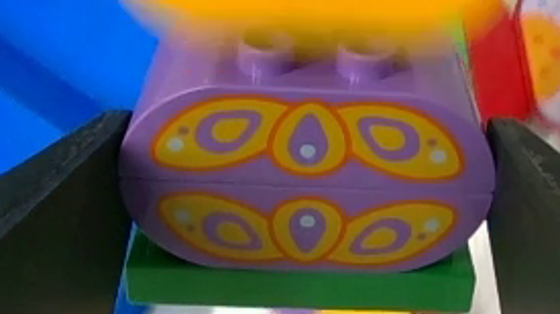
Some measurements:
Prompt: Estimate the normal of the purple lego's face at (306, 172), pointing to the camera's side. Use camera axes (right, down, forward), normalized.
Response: x=-0.04, y=0.57, z=-0.82

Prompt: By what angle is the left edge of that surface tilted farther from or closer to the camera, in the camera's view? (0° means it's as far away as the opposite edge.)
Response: Farther by 1°.

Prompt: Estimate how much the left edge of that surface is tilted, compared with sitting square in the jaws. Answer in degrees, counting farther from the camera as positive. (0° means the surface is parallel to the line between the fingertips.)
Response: -2

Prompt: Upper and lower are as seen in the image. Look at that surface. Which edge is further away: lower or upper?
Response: Lower.

